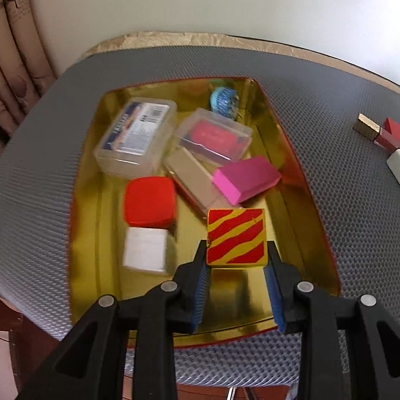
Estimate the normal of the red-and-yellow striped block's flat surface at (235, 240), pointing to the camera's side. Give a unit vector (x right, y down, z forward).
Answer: (-0.16, -0.48, -0.86)
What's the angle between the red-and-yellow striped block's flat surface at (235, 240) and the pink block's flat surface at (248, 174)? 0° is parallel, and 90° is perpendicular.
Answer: 25 degrees
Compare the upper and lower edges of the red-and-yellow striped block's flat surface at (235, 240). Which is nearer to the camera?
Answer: the lower edge
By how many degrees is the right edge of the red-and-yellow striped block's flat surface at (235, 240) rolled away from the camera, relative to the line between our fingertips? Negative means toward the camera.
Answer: -2
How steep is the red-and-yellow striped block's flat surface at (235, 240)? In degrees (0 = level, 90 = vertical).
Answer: 7 degrees
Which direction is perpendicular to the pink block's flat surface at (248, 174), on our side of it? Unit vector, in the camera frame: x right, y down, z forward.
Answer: (0.26, -0.56, -0.79)
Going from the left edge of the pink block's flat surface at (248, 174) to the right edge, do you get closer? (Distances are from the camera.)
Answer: no
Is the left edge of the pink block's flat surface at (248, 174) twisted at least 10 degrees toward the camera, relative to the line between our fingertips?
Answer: yes
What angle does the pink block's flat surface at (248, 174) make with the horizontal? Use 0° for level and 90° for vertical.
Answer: 21 degrees
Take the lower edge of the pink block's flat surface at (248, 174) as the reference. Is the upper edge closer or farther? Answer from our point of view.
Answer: farther
